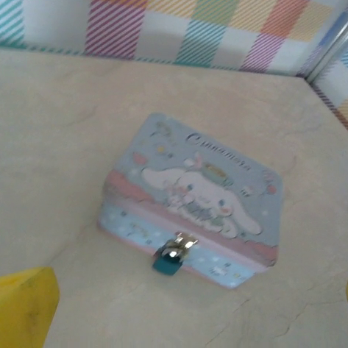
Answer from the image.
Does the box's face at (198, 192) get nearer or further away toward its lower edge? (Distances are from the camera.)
Nearer
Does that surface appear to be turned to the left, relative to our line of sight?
No
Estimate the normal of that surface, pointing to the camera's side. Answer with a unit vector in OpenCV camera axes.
x=0.33, y=-0.59, z=-0.74
